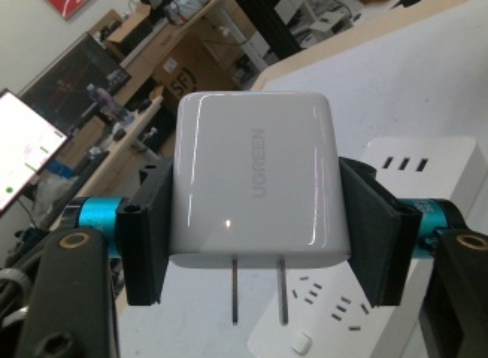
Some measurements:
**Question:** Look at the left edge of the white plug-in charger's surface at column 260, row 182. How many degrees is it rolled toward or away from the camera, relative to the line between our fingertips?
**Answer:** 1° away from the camera

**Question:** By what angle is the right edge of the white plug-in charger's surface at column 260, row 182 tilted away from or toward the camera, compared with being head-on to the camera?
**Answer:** 5° away from the camera

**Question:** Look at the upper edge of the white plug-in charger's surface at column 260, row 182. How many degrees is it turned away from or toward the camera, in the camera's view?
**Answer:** 25° away from the camera

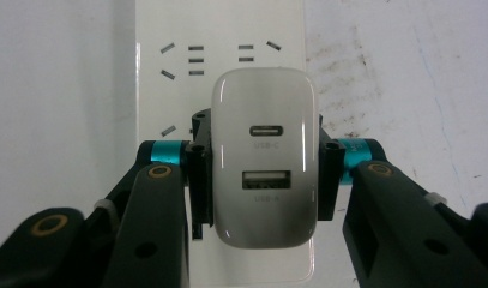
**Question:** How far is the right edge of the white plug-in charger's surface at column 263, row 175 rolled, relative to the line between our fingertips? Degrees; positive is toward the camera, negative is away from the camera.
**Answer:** 2

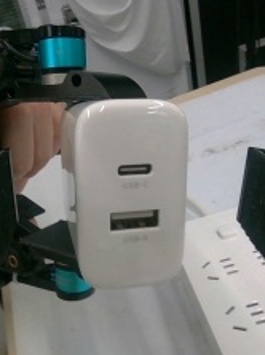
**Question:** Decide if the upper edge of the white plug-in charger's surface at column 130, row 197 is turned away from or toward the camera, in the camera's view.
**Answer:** toward the camera

